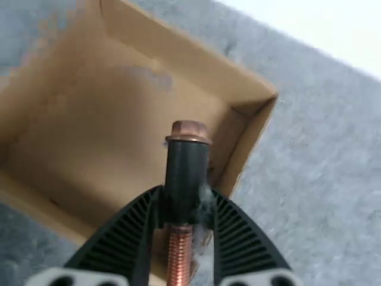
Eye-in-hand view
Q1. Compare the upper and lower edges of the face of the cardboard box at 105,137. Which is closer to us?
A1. the lower edge

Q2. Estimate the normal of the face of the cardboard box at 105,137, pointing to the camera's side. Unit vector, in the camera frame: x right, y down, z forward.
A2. x=0.15, y=-0.30, z=-0.94

